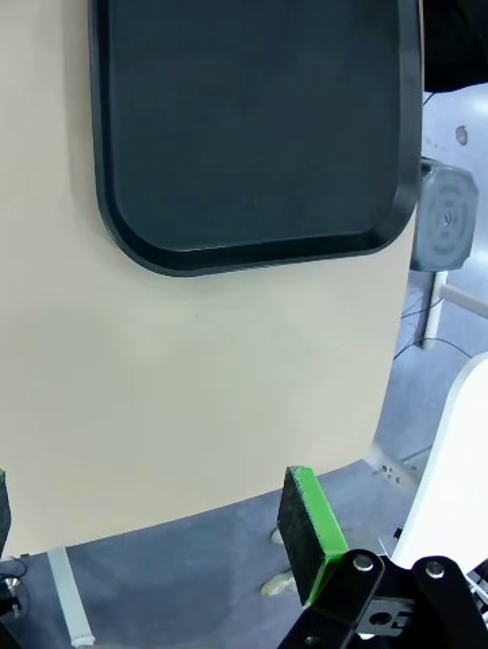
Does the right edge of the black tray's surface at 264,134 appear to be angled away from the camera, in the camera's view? yes
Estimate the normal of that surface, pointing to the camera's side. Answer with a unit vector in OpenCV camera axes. (0.50, 0.35, -0.79)
